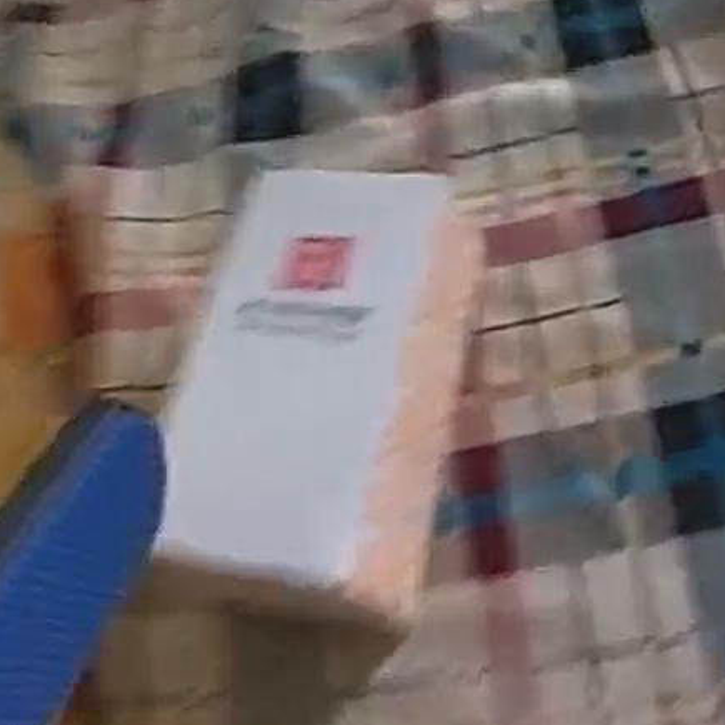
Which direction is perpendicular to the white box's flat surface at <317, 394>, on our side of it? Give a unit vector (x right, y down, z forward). x=-0.32, y=-0.42, z=-0.85
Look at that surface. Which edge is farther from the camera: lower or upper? Upper.
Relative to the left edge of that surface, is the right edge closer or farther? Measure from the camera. Closer.
